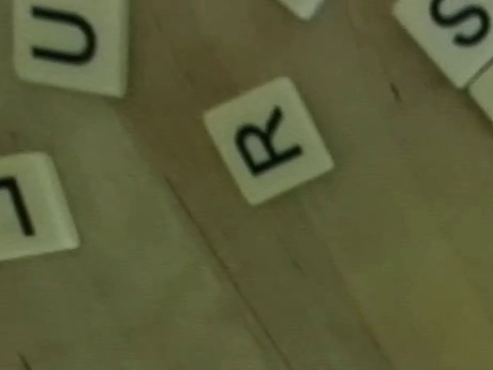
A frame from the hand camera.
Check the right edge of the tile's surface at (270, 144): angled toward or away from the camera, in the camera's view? Toward the camera
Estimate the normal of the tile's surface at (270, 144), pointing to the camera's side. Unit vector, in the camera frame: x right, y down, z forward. (-0.34, 0.02, -0.94)
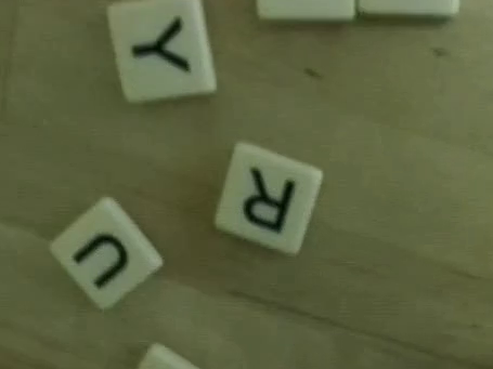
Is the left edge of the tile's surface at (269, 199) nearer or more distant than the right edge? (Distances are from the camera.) More distant
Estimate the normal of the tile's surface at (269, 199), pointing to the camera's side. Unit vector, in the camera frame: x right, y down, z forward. (-0.25, 0.12, -0.96)
